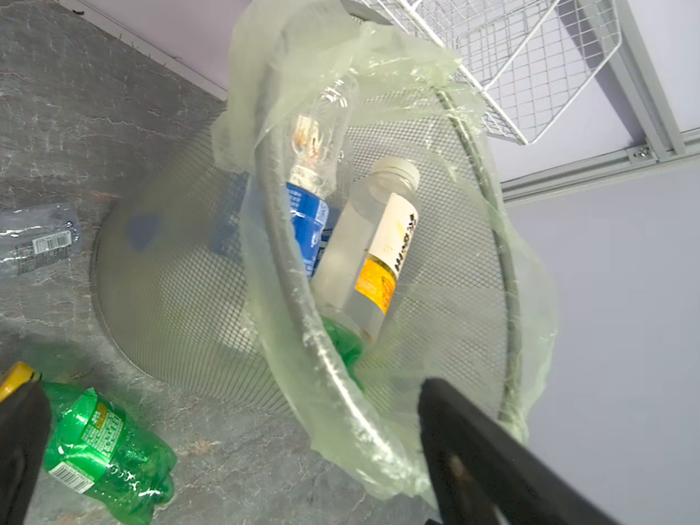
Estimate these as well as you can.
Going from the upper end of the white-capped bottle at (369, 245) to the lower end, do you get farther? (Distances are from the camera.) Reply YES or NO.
NO
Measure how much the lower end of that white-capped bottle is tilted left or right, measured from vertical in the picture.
17° left
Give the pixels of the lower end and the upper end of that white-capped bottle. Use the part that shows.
(341, 333) and (396, 157)
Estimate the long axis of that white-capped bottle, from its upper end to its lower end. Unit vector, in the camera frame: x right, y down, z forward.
x=-0.31, y=0.83, z=-0.46
